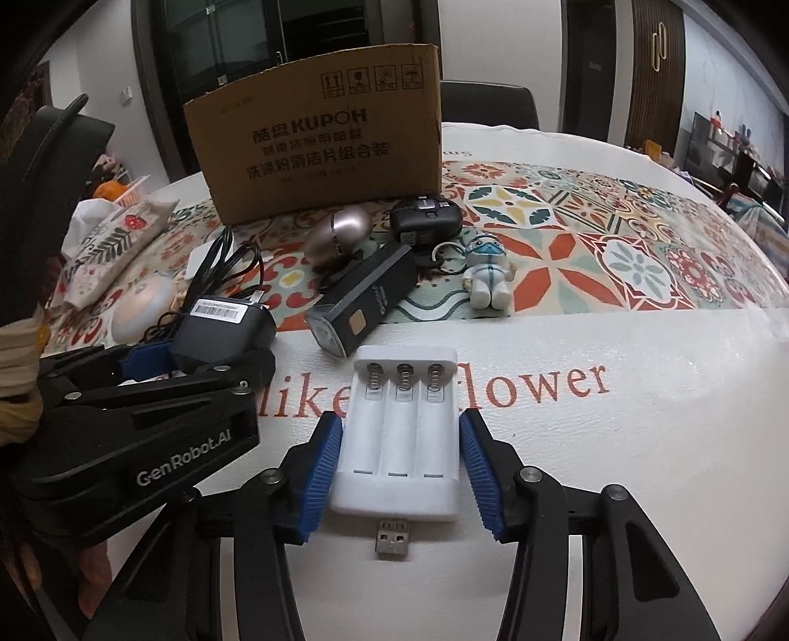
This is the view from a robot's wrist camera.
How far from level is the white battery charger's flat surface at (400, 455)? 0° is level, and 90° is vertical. 9°
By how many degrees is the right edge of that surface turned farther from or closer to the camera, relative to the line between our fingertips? 3° closer to the camera
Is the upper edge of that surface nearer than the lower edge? no
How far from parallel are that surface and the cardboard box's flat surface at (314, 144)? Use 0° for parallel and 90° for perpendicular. 79°
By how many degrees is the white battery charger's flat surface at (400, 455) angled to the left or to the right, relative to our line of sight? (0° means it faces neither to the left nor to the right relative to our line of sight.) 2° to the left
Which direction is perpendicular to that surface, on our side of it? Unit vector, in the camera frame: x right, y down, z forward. (-0.05, -0.78, -0.62)
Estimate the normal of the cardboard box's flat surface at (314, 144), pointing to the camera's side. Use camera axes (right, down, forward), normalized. (0.06, 0.75, -0.66)
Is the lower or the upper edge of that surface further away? the lower edge
